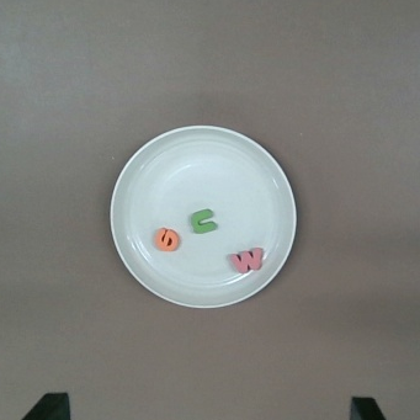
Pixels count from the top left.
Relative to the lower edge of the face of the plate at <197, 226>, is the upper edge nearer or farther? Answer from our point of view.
nearer
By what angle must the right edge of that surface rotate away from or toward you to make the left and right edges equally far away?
turn it 5° away from me
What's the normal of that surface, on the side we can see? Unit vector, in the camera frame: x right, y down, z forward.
x=-0.07, y=0.15, z=-0.99
